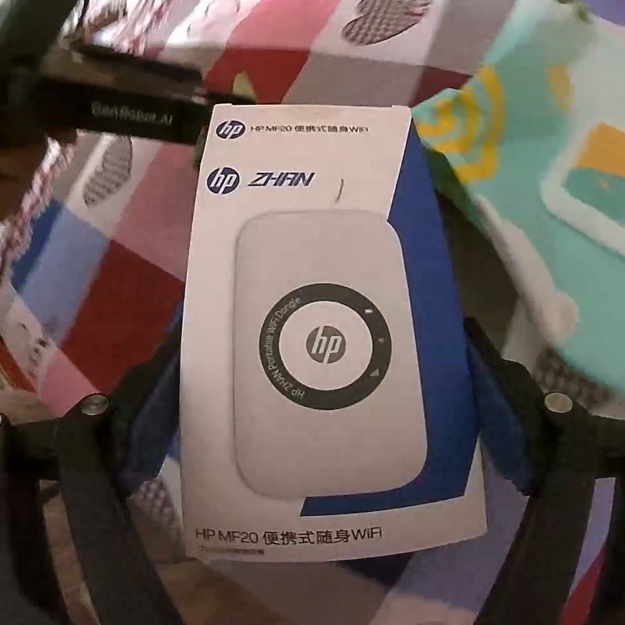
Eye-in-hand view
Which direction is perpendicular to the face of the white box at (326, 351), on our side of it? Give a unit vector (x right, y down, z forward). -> (0.01, -0.22, -0.98)
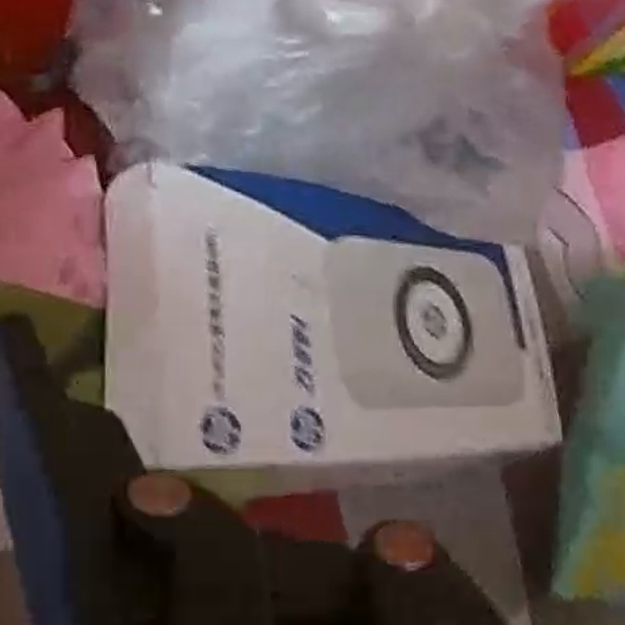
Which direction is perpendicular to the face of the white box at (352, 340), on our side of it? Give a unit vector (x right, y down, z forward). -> (0.58, -0.31, -0.75)
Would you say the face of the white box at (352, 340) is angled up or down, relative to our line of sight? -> Up
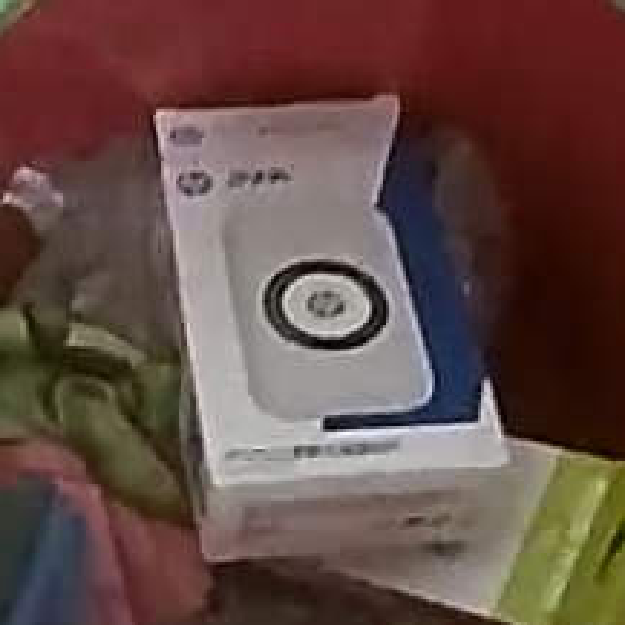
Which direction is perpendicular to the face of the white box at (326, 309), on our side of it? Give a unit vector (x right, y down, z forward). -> (0.07, -0.69, -0.72)
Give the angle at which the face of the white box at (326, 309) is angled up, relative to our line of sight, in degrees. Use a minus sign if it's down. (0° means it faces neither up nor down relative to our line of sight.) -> 44
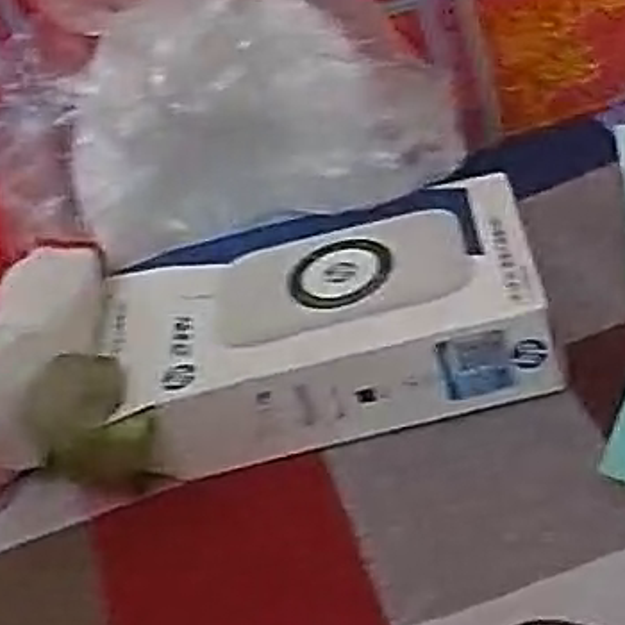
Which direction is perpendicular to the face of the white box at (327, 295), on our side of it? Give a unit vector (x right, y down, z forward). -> (-0.30, -0.74, -0.60)
